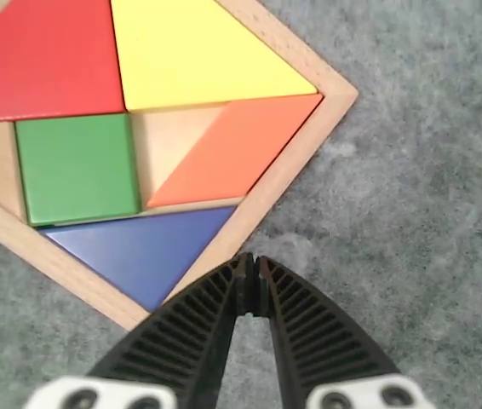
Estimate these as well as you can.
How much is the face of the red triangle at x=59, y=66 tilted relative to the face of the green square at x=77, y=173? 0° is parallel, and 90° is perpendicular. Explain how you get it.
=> Normal (right, down, forward): x=0.04, y=0.03, z=-1.00
Other normal: x=0.04, y=0.02, z=-1.00
Result: 1 deg
